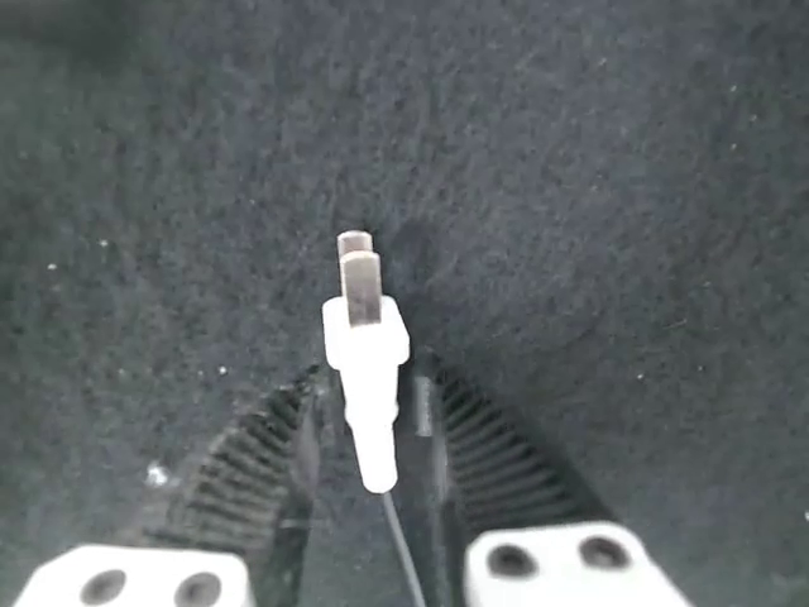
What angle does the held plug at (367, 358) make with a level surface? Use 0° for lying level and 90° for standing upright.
8 degrees
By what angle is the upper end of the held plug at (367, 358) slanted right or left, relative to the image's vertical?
4 degrees left
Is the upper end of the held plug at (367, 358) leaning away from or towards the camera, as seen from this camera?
Towards
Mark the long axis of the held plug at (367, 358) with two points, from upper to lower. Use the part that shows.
(359, 230) and (377, 494)
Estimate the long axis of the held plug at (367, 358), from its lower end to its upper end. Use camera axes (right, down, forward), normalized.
x=-0.03, y=-0.89, z=-0.46
